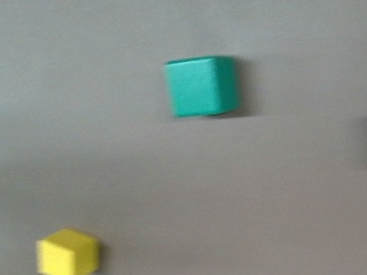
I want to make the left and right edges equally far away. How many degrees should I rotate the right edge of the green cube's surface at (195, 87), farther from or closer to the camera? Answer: Turn it farther from the camera by 26 degrees
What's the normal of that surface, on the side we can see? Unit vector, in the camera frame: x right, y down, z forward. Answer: [-0.46, 0.14, -0.88]
